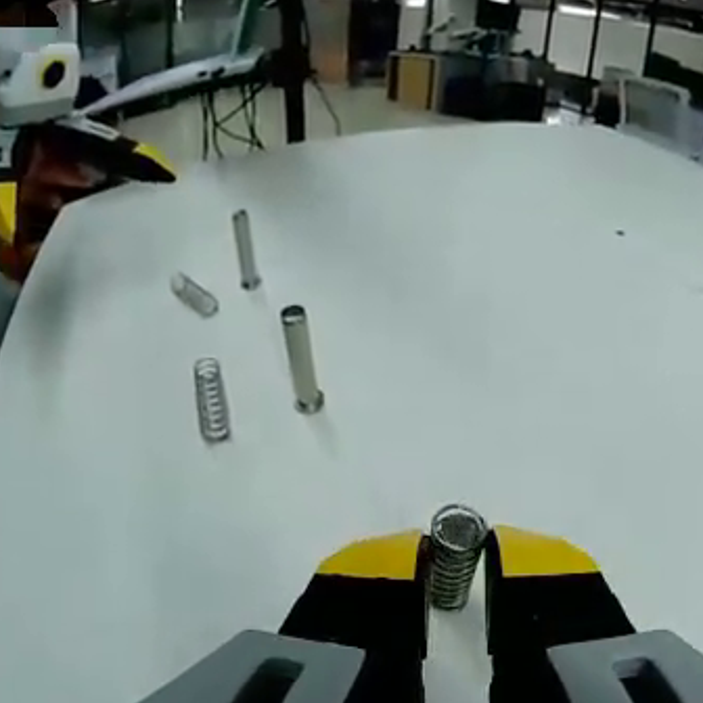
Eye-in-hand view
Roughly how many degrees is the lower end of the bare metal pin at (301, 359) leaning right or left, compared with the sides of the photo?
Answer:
11° right
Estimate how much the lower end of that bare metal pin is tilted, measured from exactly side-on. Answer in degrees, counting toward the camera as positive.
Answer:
-41
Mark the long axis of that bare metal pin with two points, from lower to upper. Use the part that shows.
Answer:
(312, 413) and (291, 306)
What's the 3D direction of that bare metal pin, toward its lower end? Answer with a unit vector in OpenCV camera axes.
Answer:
x=0.07, y=0.76, z=0.64
